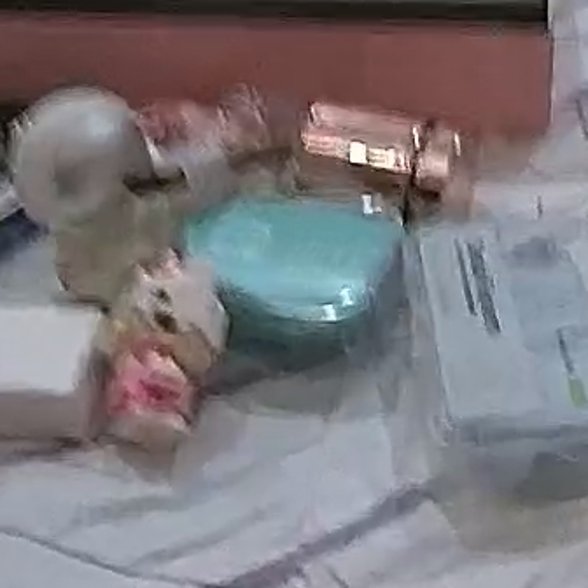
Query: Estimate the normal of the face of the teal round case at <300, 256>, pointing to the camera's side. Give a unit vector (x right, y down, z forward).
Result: [-0.11, -0.72, -0.69]
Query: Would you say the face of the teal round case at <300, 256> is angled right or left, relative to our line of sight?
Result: Left
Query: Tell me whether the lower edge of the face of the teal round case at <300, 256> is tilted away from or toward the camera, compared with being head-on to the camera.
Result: Toward
